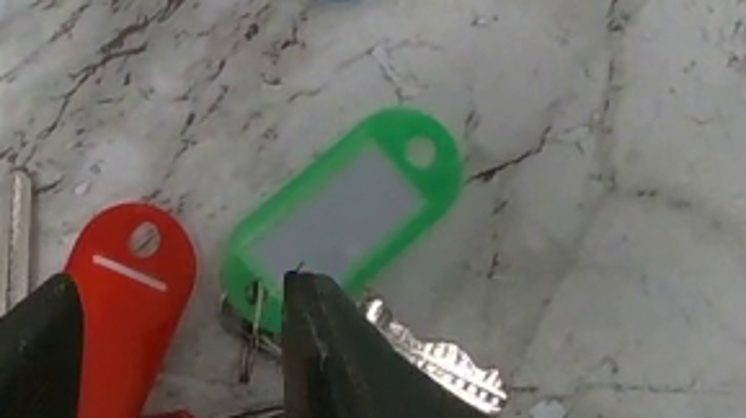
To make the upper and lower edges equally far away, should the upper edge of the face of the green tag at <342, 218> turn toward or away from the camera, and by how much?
Turn it toward the camera by 1°
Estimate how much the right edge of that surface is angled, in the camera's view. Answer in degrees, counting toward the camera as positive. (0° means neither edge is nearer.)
-12
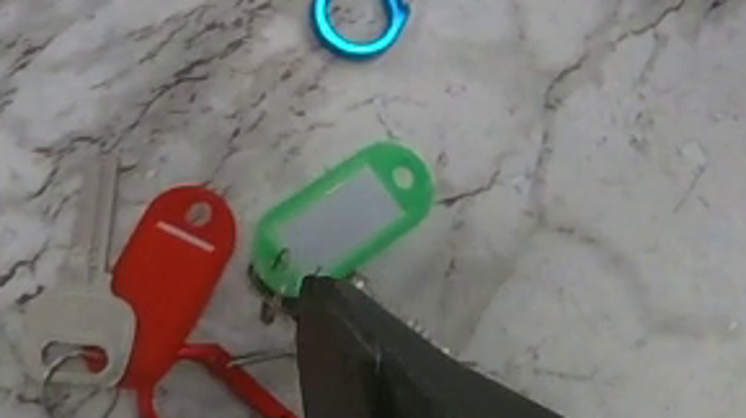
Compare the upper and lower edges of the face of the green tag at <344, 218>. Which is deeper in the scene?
The upper edge
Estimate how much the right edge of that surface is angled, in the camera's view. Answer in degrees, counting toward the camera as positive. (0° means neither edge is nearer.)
-21
